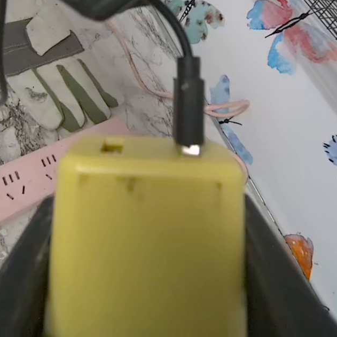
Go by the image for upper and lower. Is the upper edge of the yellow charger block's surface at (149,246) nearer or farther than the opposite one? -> nearer
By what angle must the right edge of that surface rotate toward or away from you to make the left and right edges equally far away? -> turn it 1° toward me
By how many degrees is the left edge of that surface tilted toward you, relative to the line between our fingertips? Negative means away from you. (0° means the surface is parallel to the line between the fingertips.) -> -1
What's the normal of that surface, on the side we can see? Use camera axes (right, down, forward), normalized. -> (0.07, 0.26, -0.96)
